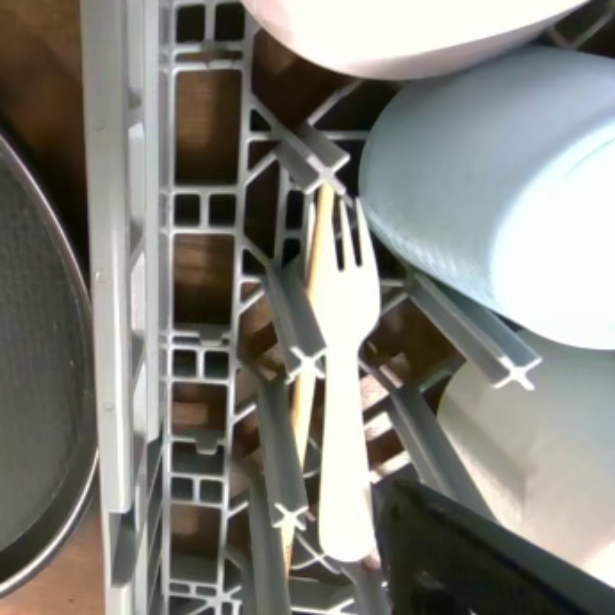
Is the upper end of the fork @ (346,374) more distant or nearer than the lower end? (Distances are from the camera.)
Nearer
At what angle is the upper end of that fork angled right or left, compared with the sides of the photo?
2° right
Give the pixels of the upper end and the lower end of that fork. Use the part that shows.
(350,198) and (339,560)
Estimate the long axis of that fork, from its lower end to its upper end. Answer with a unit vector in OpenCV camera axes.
x=0.00, y=-0.91, z=-0.41
